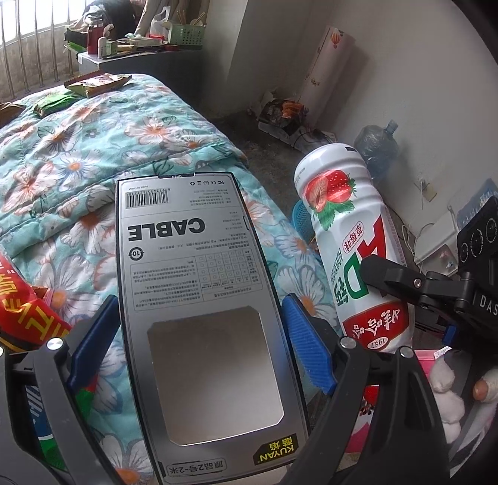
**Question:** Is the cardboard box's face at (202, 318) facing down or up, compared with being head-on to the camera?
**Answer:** up

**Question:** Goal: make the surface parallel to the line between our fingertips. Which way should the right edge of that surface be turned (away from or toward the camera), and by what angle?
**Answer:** turn it 6° toward the camera

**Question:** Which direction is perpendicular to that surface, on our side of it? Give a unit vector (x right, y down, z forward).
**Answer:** x=0.29, y=-0.50, z=-0.82

